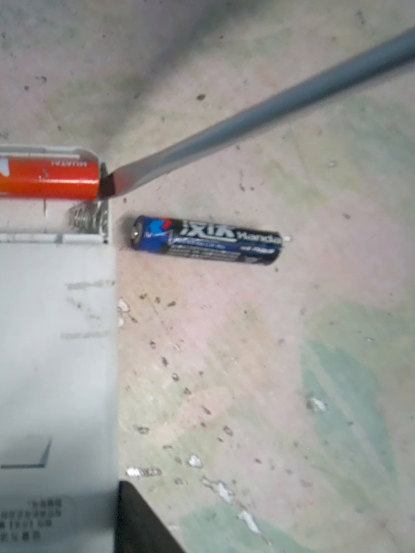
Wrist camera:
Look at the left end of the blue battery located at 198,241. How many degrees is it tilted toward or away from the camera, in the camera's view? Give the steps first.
Ends: left 130,232; right 281,251
Axis, right to left (right, down, forward): [-0.85, -0.13, -0.52]
Result: 30° toward.
